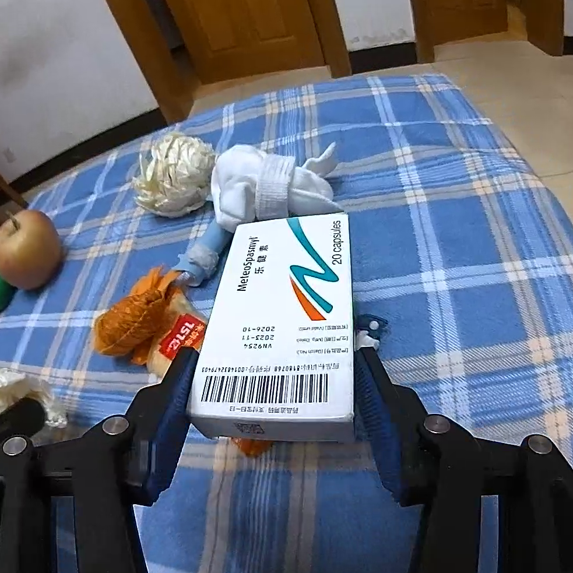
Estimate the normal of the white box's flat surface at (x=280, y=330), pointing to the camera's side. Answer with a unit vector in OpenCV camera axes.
x=-0.16, y=-0.64, z=-0.75
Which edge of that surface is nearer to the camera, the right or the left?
right
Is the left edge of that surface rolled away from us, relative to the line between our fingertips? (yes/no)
yes
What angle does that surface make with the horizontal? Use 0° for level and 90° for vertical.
7 degrees
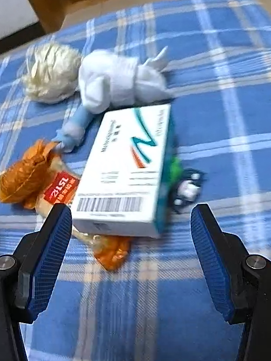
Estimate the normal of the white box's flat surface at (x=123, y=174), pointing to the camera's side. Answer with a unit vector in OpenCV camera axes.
x=-0.29, y=-0.58, z=-0.76
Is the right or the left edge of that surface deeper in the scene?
left
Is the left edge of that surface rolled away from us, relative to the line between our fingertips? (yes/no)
yes
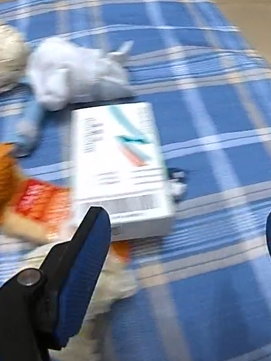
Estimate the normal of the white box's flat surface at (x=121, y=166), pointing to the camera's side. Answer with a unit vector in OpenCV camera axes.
x=-0.05, y=-0.61, z=-0.79
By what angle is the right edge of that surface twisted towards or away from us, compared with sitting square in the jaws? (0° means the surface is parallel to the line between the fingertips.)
away by 3 degrees
